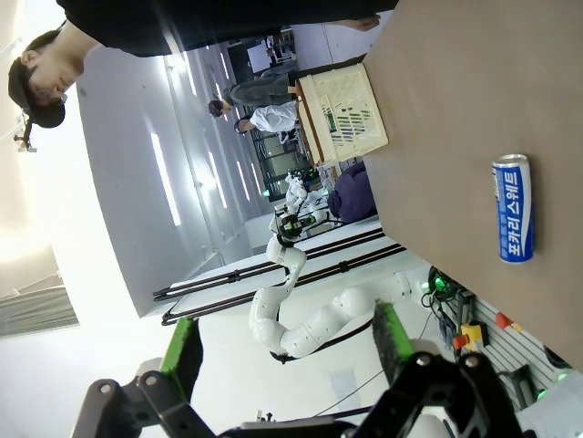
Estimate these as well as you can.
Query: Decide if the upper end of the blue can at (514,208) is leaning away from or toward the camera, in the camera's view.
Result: toward
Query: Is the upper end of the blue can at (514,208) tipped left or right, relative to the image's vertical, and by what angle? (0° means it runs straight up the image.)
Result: 5° left
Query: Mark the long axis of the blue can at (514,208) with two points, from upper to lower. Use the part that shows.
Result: (507,154) and (516,263)
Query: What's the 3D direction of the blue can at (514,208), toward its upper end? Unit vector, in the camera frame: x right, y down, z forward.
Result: [-0.29, -0.93, -0.24]
